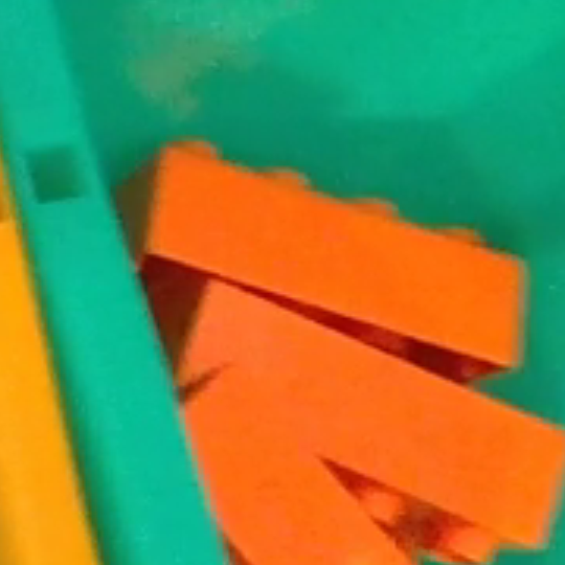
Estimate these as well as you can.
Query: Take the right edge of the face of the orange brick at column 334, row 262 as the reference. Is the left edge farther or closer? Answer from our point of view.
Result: Closer
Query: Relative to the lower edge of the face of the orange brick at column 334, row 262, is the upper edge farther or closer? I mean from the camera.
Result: Farther
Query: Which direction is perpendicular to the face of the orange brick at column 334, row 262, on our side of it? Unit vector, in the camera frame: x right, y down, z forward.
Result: x=0.56, y=-0.33, z=-0.76
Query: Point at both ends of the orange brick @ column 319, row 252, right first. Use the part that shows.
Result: column 535, row 329 and column 127, row 182
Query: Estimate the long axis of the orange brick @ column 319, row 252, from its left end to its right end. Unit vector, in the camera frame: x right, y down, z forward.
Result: x=0.82, y=0.34, z=0.46
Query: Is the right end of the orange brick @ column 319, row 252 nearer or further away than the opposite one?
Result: Further away
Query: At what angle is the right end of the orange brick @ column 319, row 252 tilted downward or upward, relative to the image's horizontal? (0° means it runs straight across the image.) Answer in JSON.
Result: {"direction": "down", "degrees": 20}
